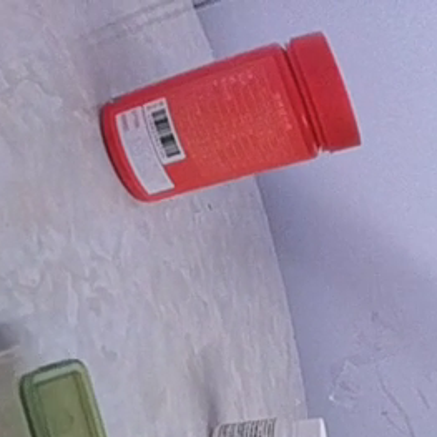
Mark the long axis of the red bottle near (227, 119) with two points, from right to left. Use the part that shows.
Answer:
(343, 83) and (112, 161)
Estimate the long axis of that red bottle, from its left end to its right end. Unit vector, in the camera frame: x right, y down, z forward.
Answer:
(0.94, -0.29, -0.20)
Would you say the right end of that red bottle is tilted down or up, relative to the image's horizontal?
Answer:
Up
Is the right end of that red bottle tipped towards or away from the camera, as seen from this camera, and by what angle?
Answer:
Towards the camera by 8 degrees
